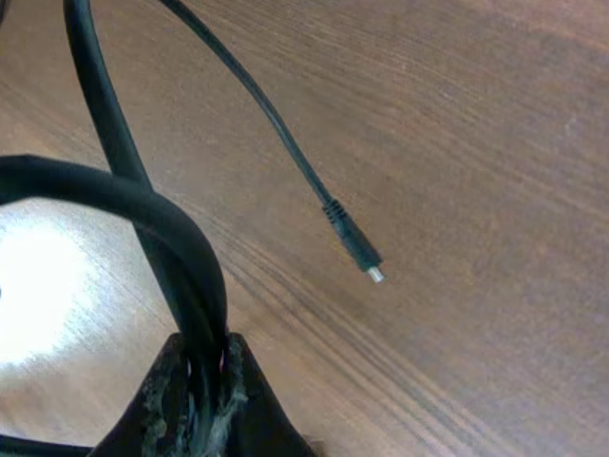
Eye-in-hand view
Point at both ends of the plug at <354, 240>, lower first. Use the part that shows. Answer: <382, 280> and <327, 202>
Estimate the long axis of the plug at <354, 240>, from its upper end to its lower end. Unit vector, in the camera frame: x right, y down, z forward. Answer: x=0.53, y=0.82, z=-0.20
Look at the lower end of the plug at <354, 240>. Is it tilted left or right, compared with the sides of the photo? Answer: Right
